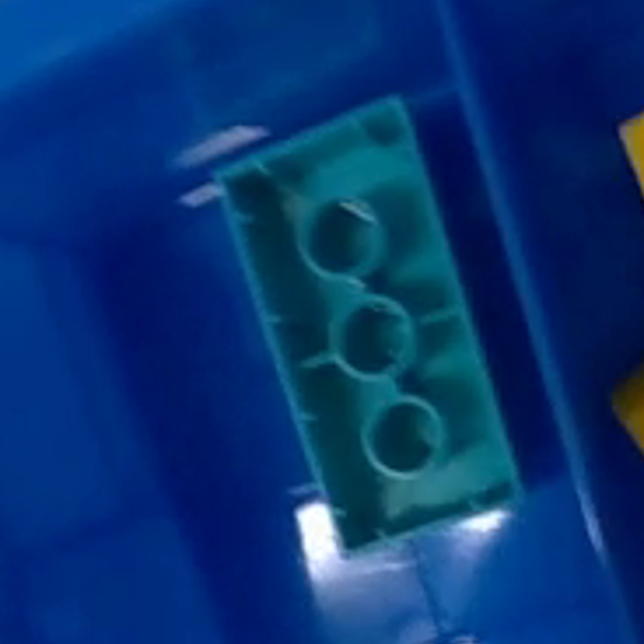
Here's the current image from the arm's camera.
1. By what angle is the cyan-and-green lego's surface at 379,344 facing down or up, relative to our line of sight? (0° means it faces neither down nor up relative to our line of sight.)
4° down
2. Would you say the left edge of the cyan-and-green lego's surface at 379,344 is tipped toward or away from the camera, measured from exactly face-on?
Away
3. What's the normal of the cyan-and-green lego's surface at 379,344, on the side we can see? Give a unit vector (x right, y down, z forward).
(-0.24, 0.05, -0.97)
